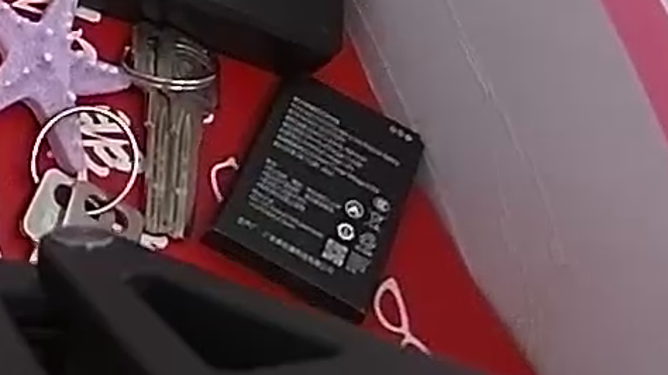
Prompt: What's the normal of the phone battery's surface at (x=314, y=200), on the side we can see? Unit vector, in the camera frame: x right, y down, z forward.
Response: x=0.50, y=-0.41, z=-0.76

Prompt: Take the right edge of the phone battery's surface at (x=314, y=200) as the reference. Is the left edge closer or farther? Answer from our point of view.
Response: Closer.

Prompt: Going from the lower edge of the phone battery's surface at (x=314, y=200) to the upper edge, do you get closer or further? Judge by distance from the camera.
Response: Further.

